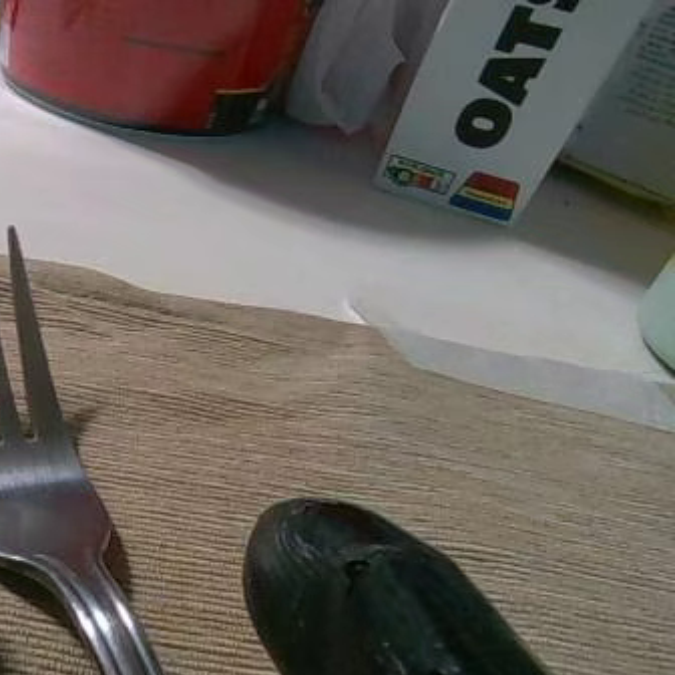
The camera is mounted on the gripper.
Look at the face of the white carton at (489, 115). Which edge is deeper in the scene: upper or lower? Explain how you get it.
Normal (right, down, forward): [-0.22, 0.51, -0.83]
Result: Lower
